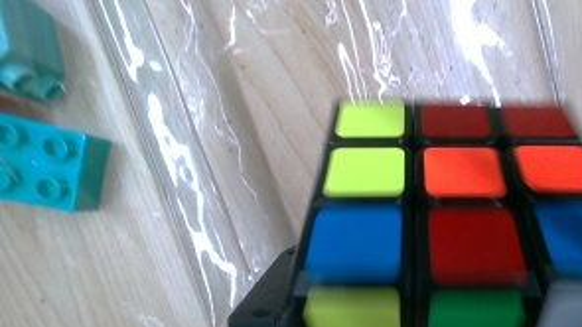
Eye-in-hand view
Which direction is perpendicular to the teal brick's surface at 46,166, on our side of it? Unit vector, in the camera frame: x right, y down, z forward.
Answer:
[-0.05, 0.02, -1.00]
